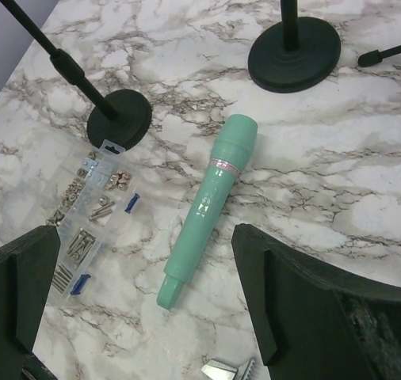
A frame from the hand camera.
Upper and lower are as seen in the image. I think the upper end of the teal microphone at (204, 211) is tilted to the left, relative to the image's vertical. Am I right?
no
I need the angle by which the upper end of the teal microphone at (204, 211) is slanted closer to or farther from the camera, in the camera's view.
farther by 5 deg
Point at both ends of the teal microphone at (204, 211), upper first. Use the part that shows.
(246, 116) and (162, 307)
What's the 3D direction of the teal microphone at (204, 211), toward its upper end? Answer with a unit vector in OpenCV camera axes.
(0.39, -0.91, 0.14)
